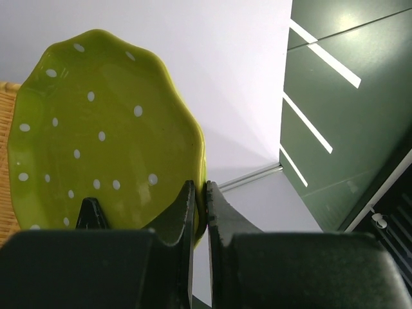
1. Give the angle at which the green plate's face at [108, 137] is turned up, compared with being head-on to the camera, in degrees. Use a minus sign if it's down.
-2
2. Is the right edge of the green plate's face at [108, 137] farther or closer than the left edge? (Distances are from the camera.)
Closer
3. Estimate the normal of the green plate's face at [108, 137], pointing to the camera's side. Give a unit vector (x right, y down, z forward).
(-0.44, 0.07, -0.89)
